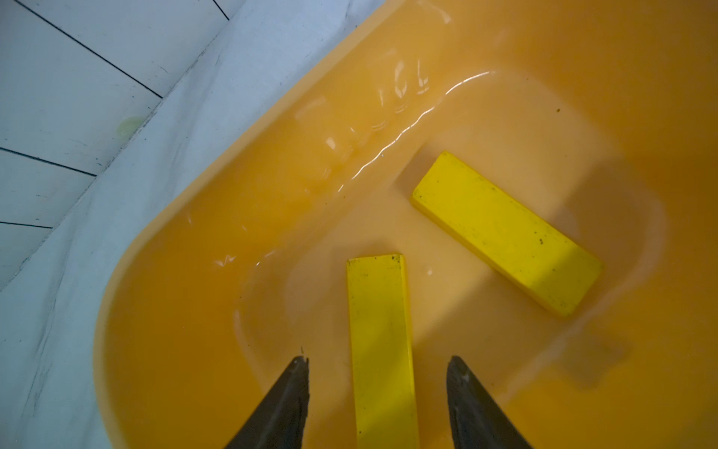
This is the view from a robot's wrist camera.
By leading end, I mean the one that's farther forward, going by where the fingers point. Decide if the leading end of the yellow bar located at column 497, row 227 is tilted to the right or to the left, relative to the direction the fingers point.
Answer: left
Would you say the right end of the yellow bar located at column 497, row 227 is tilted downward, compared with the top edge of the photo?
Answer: yes
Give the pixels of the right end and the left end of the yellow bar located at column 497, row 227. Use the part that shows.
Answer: column 587, row 297 and column 426, row 172
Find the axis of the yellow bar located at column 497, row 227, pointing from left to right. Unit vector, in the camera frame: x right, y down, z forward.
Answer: x=0.75, y=0.62, z=-0.22
